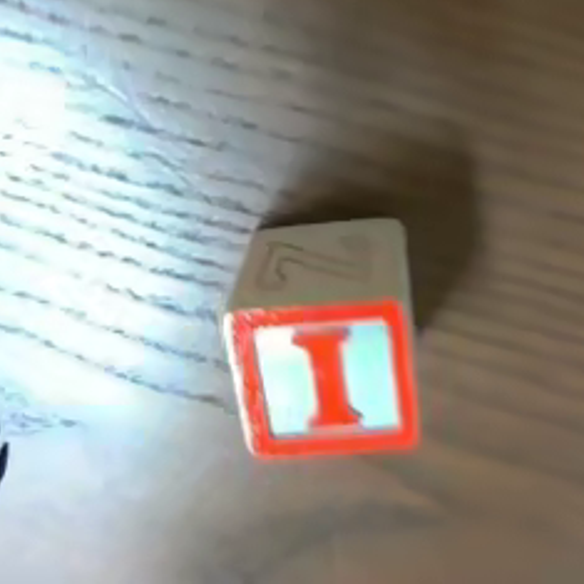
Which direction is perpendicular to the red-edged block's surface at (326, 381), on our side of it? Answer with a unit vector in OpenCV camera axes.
(-0.11, 0.51, -0.85)
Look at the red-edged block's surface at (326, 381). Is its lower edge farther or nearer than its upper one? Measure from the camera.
Farther
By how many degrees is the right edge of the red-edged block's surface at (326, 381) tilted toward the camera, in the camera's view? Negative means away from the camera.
5
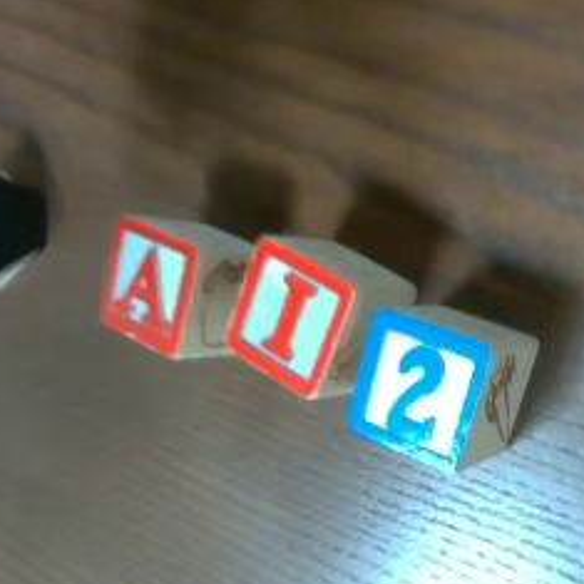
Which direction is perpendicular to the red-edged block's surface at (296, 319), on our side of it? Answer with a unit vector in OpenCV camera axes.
(-0.59, -0.01, -0.81)
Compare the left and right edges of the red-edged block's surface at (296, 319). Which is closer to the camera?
Right
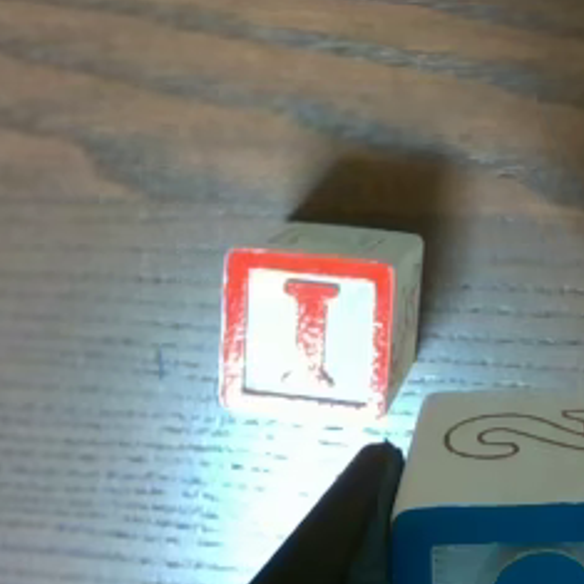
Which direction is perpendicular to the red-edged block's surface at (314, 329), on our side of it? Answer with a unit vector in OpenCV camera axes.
(-0.32, 0.22, -0.92)
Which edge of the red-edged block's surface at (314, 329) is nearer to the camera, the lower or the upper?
Upper
